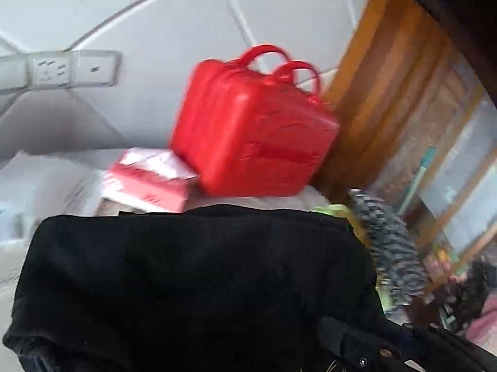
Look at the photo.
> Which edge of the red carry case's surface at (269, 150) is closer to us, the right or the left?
Left.
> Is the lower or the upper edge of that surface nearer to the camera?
Upper.
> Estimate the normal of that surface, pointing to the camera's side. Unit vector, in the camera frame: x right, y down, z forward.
x=0.56, y=0.63, z=-0.54
